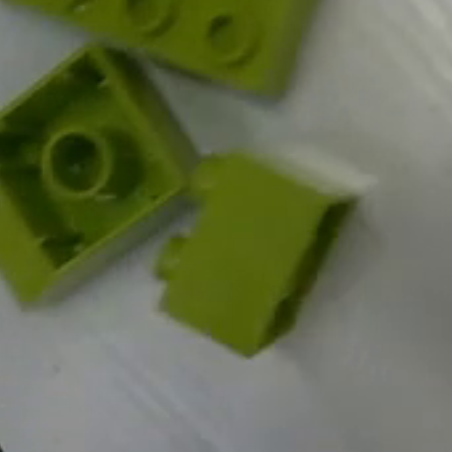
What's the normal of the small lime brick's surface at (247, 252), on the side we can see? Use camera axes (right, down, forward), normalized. (-0.28, 0.05, -0.96)
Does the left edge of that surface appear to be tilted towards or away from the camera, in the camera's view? Away.
